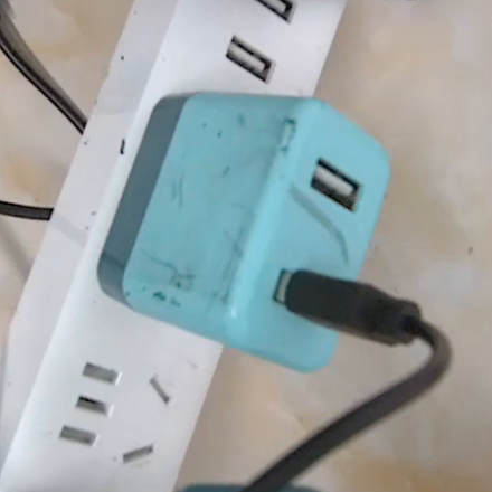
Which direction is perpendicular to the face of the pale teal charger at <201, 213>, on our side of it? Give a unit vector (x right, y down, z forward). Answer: x=-0.65, y=-0.33, z=-0.68
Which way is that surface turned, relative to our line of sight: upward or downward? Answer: up
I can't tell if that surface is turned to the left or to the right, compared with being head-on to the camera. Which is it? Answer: left
